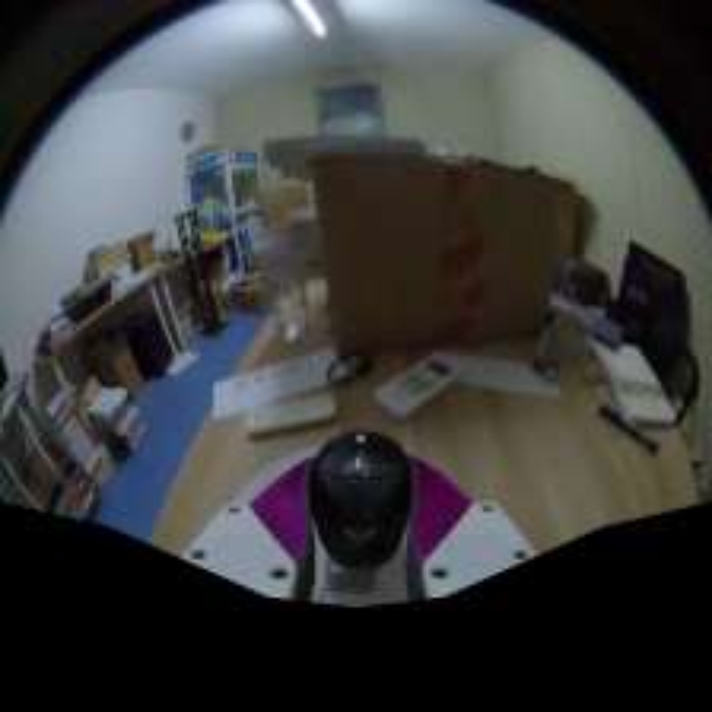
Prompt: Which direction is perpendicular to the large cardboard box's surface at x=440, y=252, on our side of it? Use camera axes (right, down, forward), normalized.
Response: x=0.07, y=0.54, z=-0.84

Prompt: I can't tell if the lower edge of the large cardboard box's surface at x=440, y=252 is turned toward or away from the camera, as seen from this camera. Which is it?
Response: Away

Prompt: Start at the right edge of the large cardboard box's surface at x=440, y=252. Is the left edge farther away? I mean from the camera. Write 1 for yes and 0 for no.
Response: 0

